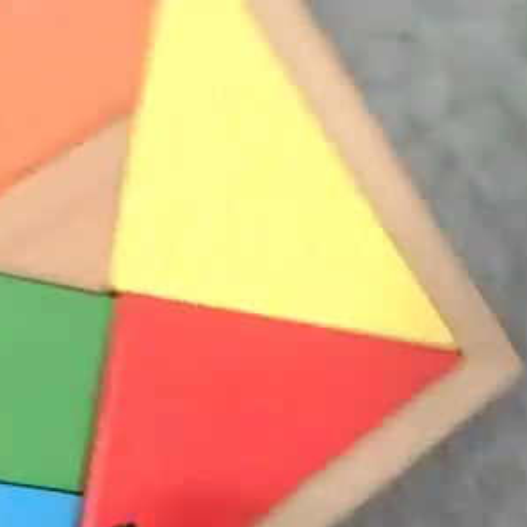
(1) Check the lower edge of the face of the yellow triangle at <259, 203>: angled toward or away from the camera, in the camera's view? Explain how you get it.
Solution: Normal (right, down, forward): x=0.28, y=-0.20, z=-0.94
Result: Toward the camera
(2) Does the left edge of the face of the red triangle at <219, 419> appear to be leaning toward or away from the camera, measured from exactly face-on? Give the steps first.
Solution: Normal (right, down, forward): x=0.27, y=-0.18, z=-0.94
Result: Toward the camera
